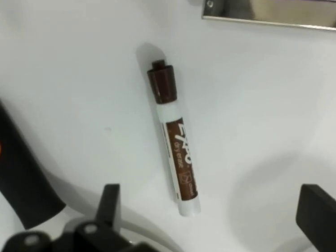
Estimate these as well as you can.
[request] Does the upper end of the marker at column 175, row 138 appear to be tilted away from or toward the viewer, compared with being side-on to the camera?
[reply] toward
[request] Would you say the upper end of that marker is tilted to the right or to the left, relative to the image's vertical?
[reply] left
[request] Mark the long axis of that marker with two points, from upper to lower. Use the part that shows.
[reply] column 158, row 60 and column 192, row 215
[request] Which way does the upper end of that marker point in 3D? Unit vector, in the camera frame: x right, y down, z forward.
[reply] (-0.22, -0.94, -0.26)
